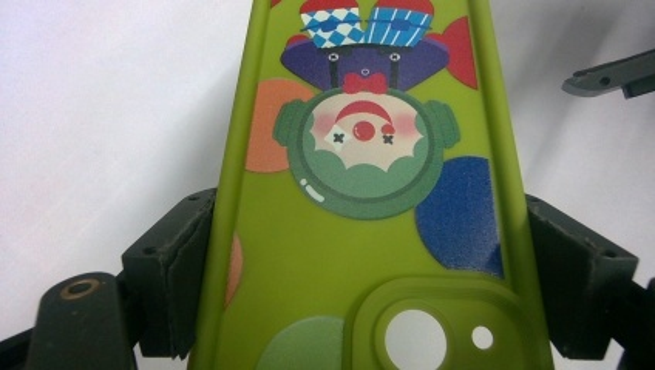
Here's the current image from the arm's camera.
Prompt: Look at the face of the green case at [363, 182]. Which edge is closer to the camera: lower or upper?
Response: The lower edge

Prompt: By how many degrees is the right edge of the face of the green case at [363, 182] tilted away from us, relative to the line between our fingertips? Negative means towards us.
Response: -4

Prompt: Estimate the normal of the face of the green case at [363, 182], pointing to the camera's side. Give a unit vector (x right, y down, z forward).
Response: (-0.07, -0.35, -0.93)

